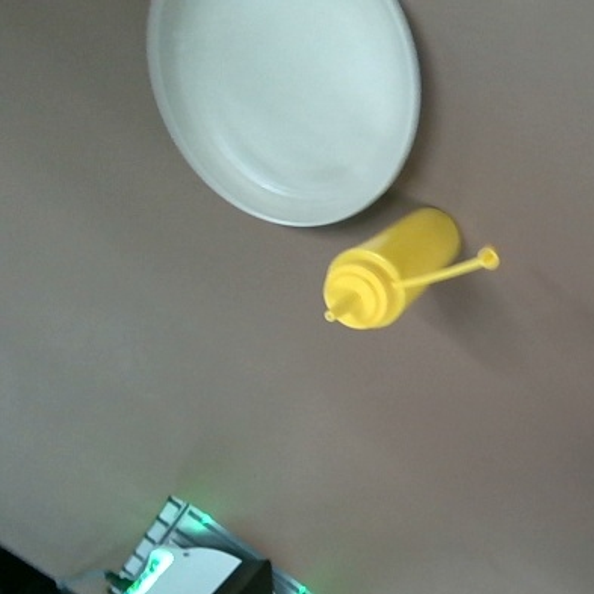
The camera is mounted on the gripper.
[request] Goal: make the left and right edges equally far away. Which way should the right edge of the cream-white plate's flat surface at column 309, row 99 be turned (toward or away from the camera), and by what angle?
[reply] turn it 26 degrees away from the camera
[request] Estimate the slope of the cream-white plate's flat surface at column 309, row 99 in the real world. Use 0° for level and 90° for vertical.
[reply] 0 degrees
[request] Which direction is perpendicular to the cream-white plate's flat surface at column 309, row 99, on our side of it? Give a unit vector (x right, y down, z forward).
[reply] (-0.46, 0.32, -0.83)
